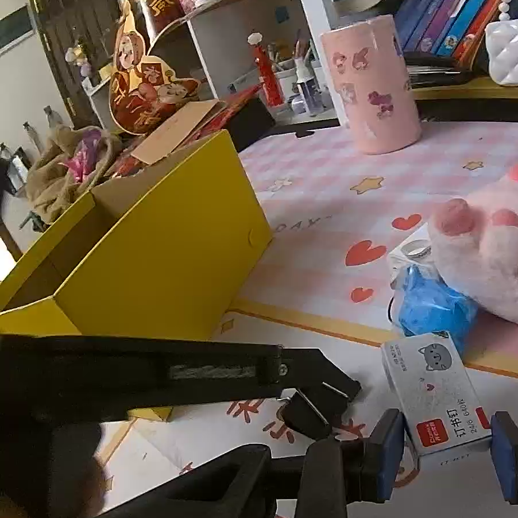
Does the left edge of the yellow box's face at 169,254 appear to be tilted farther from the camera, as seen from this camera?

no

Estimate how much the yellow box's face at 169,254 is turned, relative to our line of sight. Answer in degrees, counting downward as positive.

-9

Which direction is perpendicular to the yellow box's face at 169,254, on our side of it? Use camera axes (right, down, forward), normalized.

x=0.80, y=-0.10, z=-0.60

